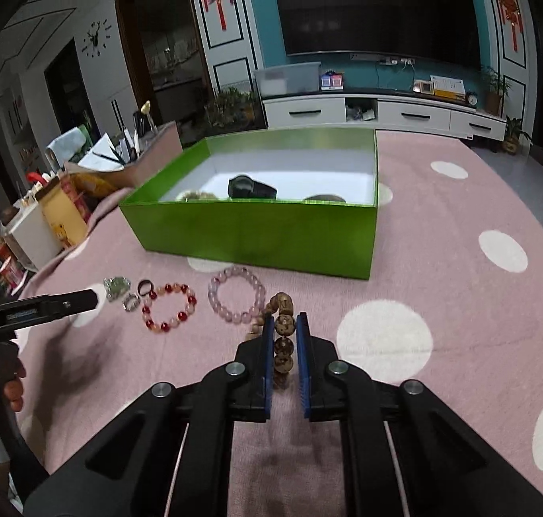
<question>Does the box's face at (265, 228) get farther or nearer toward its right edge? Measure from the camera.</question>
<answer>Nearer</answer>
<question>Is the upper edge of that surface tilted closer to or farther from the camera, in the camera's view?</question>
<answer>Closer</answer>
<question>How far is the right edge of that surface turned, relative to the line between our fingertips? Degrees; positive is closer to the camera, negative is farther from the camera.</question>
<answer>17</answer>
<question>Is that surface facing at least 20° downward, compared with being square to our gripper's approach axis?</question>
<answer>Yes</answer>
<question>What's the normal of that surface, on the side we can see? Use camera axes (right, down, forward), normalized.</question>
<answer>x=-0.33, y=0.71, z=-0.62</answer>
